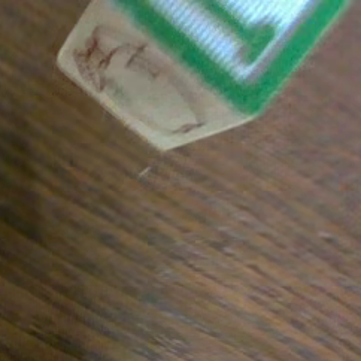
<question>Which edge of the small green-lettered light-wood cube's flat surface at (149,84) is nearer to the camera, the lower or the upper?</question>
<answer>upper</answer>
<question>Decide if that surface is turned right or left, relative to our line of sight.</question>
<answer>left</answer>
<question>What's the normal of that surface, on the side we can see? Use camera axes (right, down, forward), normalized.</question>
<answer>x=-0.58, y=0.75, z=-0.34</answer>
